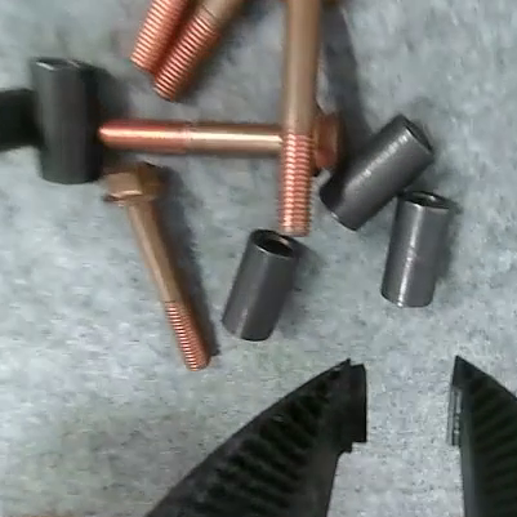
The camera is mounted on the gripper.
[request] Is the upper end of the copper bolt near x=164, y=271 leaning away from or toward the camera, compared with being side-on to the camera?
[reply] Toward the camera.
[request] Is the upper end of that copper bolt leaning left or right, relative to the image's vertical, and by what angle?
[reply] Left by 20°.
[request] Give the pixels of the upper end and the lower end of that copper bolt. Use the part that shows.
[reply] x=125, y=166 and x=200, y=369
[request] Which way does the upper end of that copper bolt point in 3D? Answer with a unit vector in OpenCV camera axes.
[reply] x=-0.24, y=-0.91, z=-0.34
